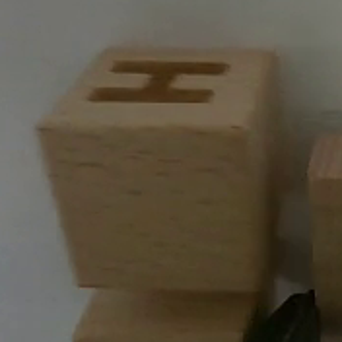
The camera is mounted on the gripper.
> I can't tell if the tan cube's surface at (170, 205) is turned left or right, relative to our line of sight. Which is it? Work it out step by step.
Normal (right, down, forward): [-0.25, 0.50, -0.83]
Result: Left.
